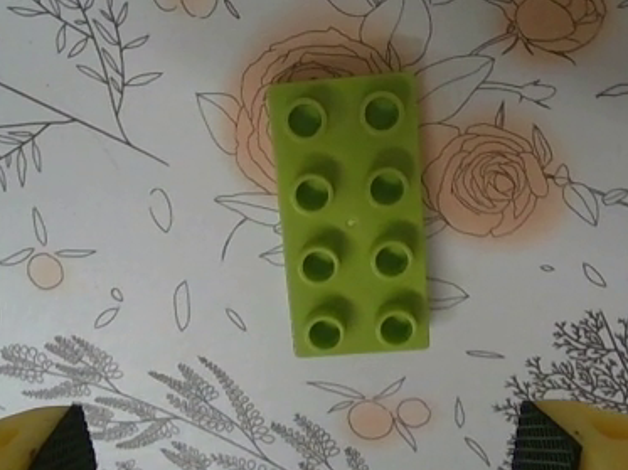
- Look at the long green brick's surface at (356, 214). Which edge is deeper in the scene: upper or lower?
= lower
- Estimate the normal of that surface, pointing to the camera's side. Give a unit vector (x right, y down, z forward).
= x=-0.05, y=0.29, z=-0.96
